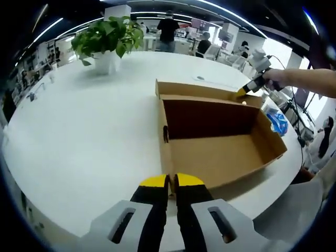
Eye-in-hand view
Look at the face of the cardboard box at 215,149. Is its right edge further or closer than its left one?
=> further
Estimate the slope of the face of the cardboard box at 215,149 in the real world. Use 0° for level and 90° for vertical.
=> 1°
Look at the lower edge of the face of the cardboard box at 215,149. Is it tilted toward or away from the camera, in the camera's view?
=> toward
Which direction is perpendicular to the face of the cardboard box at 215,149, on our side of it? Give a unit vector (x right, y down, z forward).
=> [0.10, -0.66, -0.75]
